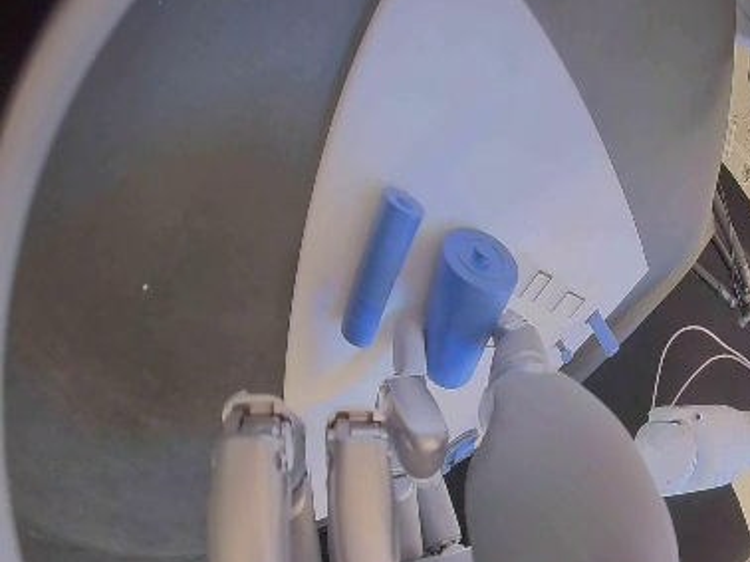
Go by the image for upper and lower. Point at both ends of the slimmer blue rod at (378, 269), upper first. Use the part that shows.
(408, 194) and (353, 345)

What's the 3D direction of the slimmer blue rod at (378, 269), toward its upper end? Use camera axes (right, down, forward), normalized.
x=0.34, y=-0.80, z=-0.50

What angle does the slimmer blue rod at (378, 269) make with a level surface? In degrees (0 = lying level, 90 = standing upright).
2°.

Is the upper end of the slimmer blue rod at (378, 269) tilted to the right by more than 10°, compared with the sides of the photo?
Yes.

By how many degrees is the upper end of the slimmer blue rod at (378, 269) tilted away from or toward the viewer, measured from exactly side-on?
Toward by 29°.

